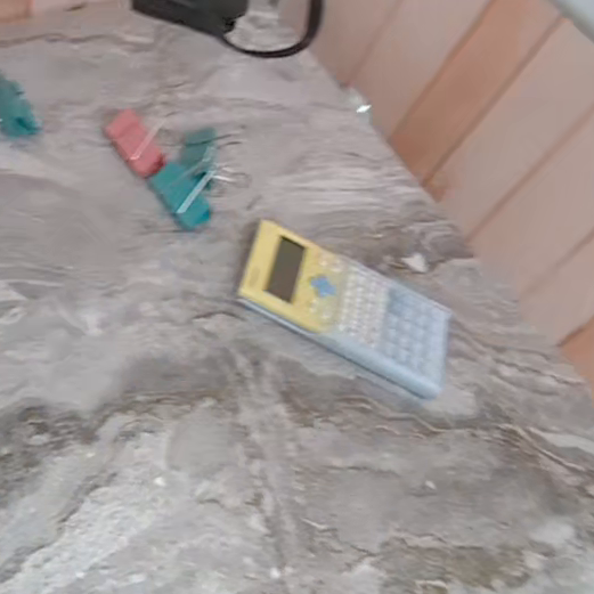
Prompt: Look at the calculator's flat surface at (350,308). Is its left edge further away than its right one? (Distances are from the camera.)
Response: No

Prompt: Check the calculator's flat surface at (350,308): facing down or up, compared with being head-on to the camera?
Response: Up

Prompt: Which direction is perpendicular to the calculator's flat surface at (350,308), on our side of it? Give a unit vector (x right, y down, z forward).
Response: (0.43, -0.55, -0.72)

